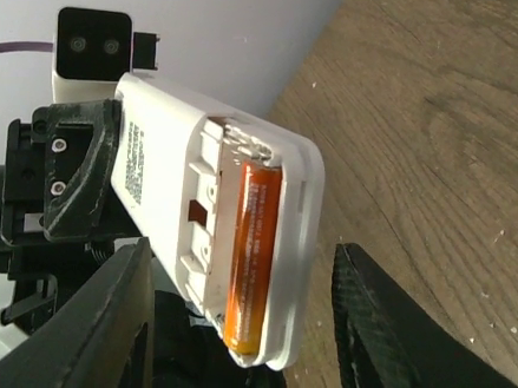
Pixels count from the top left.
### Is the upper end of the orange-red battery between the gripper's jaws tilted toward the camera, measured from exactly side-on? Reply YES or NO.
YES

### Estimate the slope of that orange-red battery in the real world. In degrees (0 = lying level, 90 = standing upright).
16°

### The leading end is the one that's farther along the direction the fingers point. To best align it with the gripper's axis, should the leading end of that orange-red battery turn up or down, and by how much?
turn it down by 73°

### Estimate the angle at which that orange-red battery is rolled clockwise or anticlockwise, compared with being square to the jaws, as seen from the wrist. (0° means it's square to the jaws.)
clockwise by 8°

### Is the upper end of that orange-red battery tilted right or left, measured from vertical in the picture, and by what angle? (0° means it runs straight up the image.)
right by 8°

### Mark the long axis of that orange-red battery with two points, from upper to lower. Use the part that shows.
(264, 163) and (239, 353)

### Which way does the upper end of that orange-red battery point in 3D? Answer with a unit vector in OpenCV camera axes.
[0.13, -0.94, -0.33]

